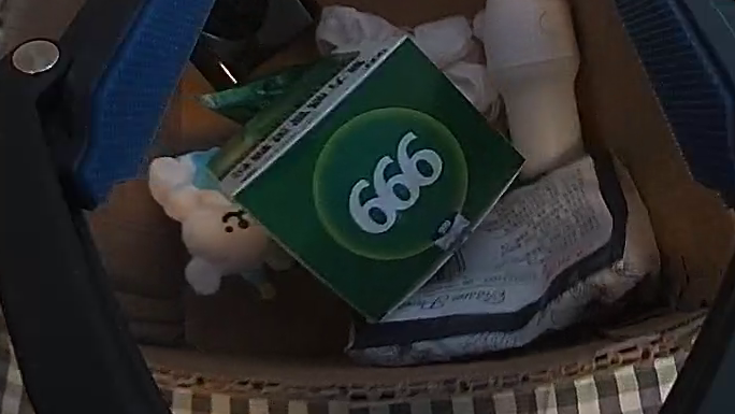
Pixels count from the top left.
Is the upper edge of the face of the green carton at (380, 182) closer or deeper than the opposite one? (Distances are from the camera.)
closer
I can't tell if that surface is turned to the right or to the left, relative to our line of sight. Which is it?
to the right
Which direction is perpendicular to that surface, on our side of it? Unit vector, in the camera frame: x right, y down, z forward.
[0.36, 0.18, -0.92]
